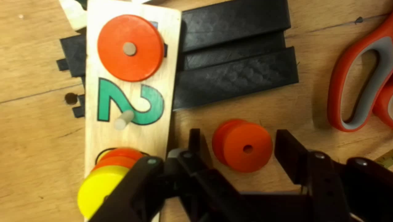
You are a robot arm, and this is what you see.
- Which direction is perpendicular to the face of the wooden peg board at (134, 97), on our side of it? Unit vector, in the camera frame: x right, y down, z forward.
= x=0.10, y=0.22, z=-0.97
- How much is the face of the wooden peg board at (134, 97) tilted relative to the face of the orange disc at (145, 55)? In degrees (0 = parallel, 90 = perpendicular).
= 1°.
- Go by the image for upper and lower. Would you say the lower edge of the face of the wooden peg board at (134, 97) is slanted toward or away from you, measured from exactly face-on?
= Away.
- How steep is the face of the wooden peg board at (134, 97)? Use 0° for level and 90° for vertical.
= 5°.
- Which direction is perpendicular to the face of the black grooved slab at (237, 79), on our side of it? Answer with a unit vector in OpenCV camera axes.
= x=0.02, y=0.16, z=-0.99
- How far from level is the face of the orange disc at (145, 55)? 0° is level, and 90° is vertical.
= 5°.
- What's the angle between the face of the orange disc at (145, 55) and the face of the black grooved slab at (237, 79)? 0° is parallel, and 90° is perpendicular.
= 5°.
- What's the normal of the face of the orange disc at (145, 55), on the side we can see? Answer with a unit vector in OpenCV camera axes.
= x=0.10, y=0.21, z=-0.97
